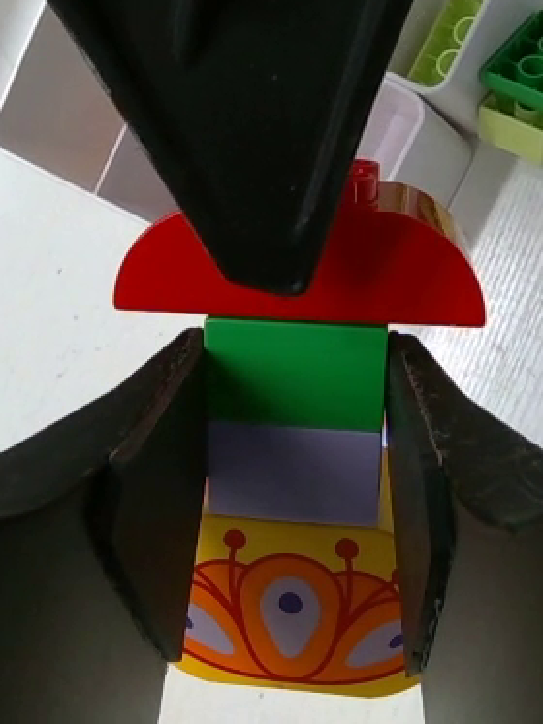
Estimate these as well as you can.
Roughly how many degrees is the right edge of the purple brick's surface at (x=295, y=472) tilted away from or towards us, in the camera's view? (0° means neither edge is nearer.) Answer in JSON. {"direction": "towards", "degrees": 6}
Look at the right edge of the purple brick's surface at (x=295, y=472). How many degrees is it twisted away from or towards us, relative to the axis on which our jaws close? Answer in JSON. {"direction": "towards", "degrees": 3}
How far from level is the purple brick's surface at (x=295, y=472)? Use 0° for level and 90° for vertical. 29 deg
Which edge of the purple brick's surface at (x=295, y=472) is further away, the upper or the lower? Lower
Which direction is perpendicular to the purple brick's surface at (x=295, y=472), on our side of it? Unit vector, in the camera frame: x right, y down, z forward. [-0.13, 0.31, -0.94]
